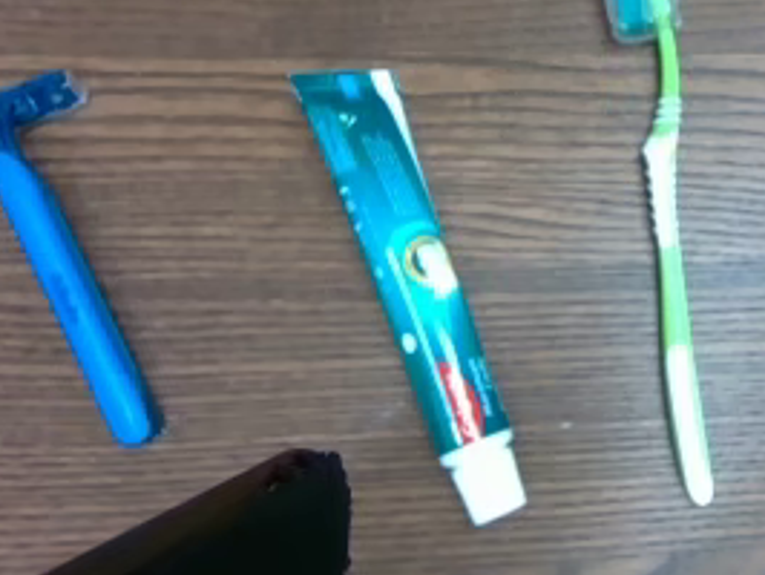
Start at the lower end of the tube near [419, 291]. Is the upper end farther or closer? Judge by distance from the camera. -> farther
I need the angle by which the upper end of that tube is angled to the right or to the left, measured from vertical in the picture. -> left by 20°
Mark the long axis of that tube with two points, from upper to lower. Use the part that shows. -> [339, 63] and [500, 517]
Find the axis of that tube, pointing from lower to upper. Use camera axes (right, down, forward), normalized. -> (-0.32, -0.92, 0.21)
